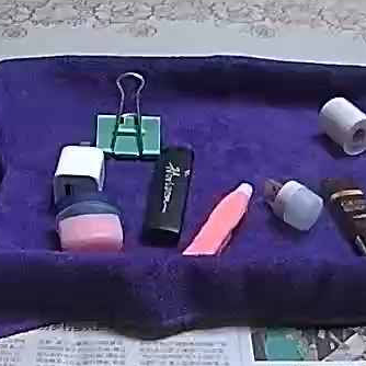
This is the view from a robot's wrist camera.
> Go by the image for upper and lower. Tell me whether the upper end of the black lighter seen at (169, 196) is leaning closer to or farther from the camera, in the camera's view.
Farther
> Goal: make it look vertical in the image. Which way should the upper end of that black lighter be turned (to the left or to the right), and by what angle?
Turn it 12 deg left
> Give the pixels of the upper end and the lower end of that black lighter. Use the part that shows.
(179, 146) and (158, 246)
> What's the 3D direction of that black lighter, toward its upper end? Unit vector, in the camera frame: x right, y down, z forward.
(0.12, -0.63, 0.77)
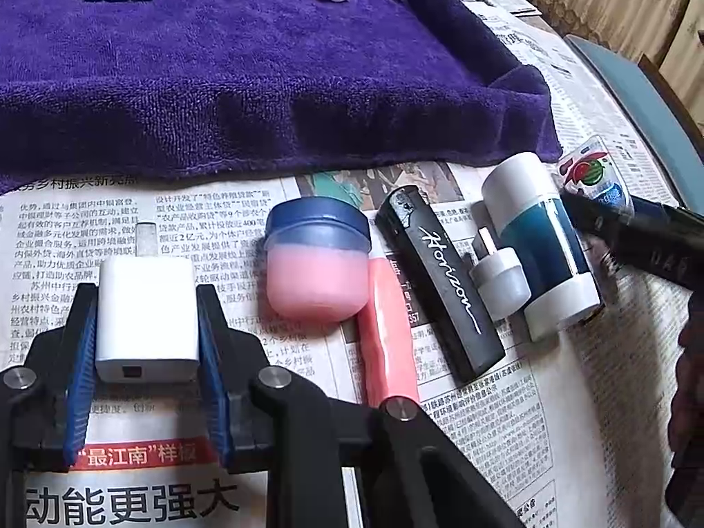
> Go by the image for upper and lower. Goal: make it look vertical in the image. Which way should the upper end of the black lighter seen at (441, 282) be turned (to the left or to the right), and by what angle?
Turn it 27 deg right
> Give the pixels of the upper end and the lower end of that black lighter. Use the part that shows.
(390, 192) and (484, 374)
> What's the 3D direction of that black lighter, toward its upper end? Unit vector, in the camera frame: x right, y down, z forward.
(-0.46, -0.85, 0.25)
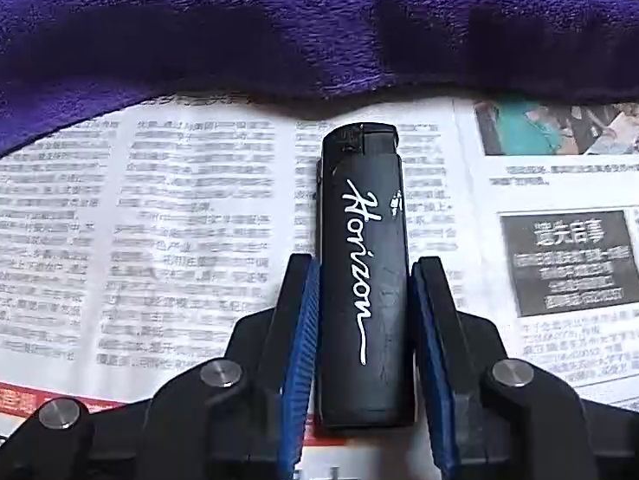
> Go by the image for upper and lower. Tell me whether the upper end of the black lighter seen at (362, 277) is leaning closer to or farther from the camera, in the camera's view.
Farther
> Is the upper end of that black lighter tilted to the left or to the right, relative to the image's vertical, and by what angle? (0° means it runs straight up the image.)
1 deg left
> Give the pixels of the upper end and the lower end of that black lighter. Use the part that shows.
(360, 122) and (365, 430)
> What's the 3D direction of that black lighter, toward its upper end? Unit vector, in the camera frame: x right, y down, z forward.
(0.02, -0.94, 0.33)
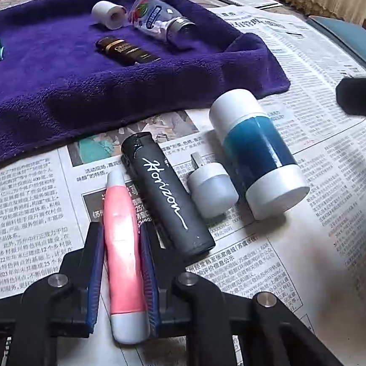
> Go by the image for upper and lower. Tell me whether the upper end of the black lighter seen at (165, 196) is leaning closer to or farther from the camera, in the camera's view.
Farther
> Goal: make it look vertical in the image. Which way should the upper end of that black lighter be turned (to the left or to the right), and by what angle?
Turn it 29 deg right
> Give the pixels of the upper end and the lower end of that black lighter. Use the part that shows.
(130, 135) and (199, 257)
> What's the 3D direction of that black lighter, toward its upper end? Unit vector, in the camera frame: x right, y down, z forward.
(-0.49, -0.78, 0.40)
